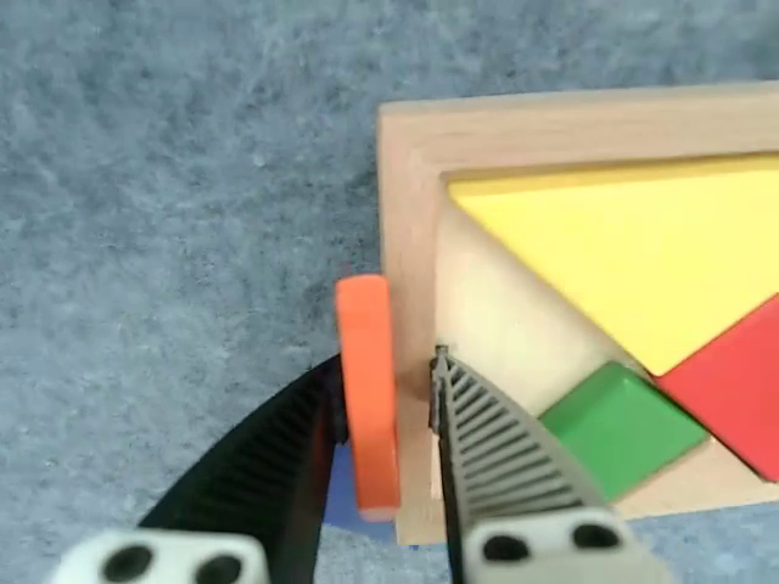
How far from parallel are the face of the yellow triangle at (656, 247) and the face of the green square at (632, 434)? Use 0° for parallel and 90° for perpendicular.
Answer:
5 deg
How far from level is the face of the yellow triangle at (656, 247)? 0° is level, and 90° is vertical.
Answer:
3 deg
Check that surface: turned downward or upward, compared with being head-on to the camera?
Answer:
downward
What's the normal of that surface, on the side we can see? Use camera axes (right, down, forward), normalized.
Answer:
(0.00, 0.59, -0.81)
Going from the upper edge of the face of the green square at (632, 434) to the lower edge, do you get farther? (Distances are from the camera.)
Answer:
yes
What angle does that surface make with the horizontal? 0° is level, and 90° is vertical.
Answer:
3 deg
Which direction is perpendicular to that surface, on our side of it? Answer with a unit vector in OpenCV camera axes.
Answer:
(-0.01, 0.51, -0.86)
